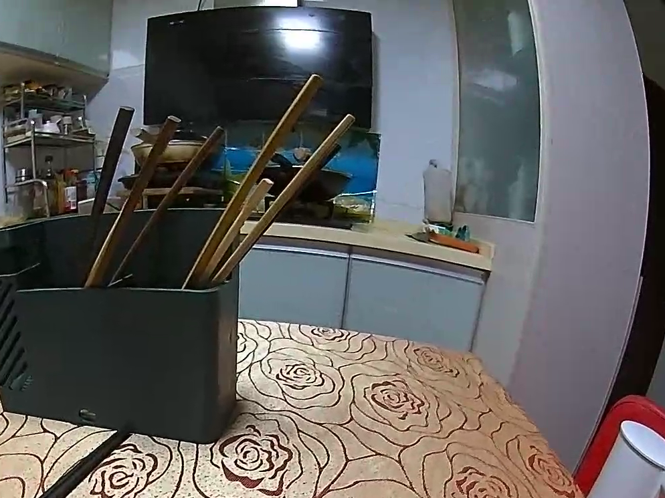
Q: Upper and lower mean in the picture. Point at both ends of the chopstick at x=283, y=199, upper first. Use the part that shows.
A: x=354, y=117 and x=215, y=286
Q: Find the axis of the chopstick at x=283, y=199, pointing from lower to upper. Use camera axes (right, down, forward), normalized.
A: (0.64, -0.77, 0.06)
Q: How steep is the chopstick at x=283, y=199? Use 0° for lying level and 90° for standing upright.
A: 55 deg
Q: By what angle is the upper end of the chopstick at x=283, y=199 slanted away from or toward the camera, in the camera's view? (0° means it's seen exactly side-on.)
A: Away from the camera by 5 deg
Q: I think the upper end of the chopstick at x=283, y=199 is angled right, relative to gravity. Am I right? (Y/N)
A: Y
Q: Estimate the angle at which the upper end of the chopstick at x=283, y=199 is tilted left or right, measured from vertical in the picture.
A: Right by 40 deg
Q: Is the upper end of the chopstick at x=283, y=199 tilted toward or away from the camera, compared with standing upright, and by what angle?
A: Away from the camera by 6 deg
